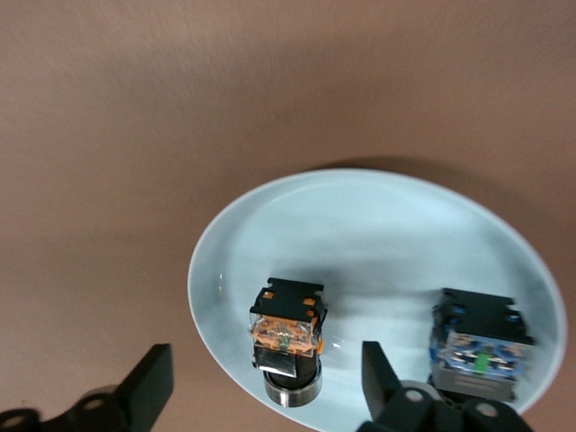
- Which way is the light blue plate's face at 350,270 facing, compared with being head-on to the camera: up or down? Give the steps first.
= Normal (right, down, forward): (-0.28, 0.47, -0.84)
Result: down
